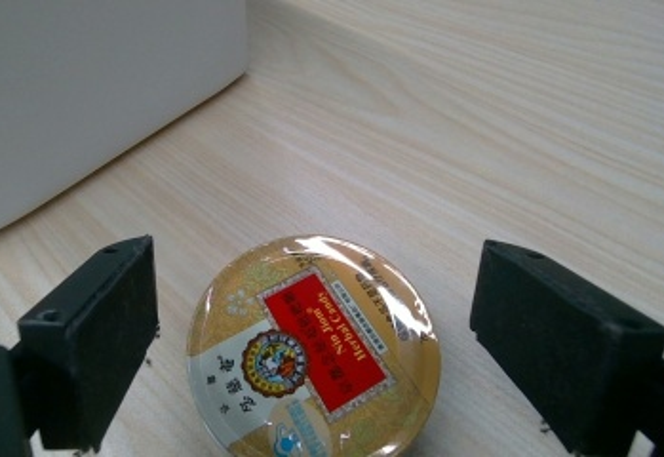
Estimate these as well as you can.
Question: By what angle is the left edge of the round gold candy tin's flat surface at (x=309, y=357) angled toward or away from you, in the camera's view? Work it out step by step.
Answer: Normal (right, down, forward): (0.07, -0.56, -0.83)
Result: Toward me by 2°.

